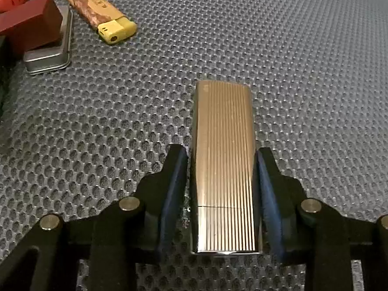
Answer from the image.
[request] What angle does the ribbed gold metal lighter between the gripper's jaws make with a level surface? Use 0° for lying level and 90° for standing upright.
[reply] 0°
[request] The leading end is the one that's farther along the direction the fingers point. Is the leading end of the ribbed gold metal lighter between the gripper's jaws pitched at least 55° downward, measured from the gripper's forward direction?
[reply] nope
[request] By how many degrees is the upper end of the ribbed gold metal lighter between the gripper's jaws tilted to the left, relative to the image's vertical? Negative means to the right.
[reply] 1
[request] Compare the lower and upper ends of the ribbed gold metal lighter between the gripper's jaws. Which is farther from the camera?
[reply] upper
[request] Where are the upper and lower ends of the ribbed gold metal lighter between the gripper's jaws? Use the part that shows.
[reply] (222,80) and (224,254)
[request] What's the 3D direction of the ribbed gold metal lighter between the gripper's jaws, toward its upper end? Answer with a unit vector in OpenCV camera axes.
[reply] [0.04, -0.92, 0.40]
